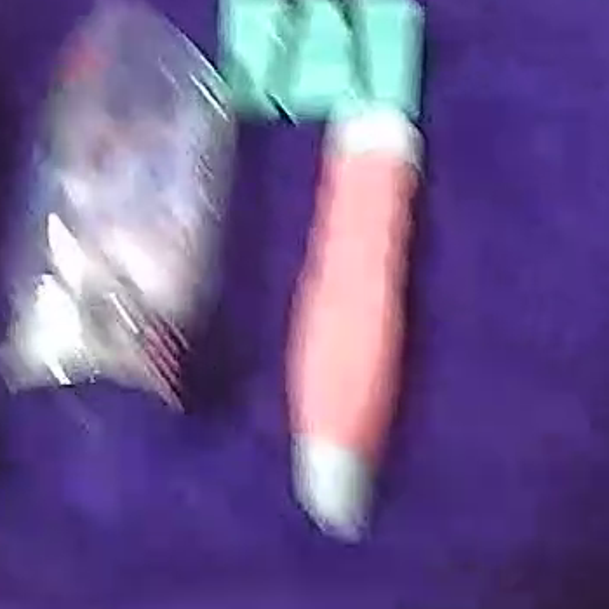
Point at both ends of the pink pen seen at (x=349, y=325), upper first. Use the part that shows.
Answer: (x=377, y=114) and (x=329, y=537)
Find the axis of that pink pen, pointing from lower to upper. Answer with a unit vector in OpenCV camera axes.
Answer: x=0.12, y=-0.82, z=0.55
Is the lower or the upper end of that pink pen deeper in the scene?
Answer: Upper
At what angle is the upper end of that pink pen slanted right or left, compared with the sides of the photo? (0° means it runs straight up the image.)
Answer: Right by 6°
